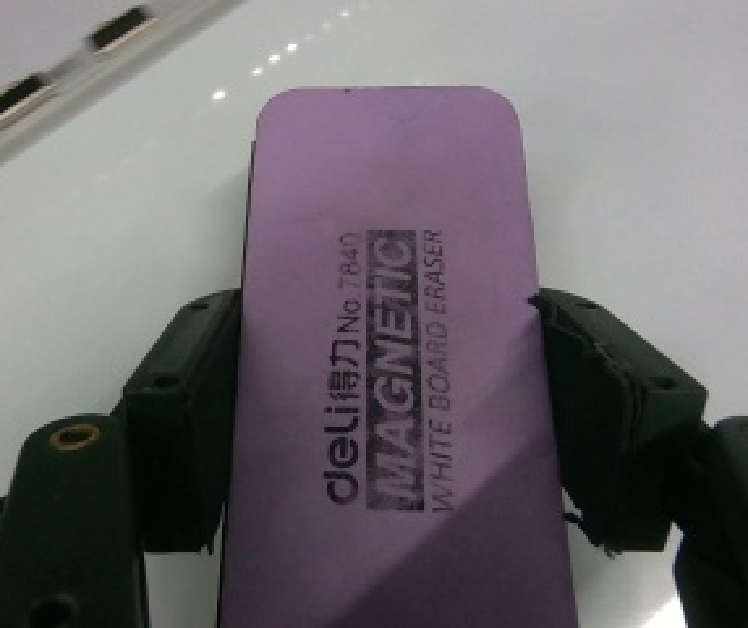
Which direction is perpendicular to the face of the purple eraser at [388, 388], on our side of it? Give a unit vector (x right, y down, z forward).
x=0.04, y=-0.34, z=-0.94
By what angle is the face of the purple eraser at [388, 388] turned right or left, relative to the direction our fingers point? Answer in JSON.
{"direction": "left", "degrees": 2}
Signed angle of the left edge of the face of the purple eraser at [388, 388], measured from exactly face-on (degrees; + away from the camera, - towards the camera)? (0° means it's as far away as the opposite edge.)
-4
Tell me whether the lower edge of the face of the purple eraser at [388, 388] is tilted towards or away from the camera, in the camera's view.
Towards
